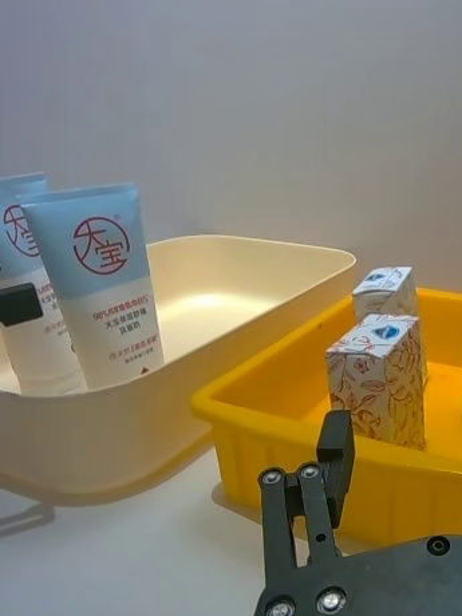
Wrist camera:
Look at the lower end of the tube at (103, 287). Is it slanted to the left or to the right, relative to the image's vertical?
To the right.
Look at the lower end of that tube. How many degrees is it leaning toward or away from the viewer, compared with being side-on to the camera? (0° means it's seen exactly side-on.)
Away from the viewer by 20°.
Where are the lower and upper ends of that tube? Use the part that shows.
(129, 380) and (77, 188)
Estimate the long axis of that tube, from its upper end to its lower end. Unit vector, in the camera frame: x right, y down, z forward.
x=0.13, y=0.91, z=0.40
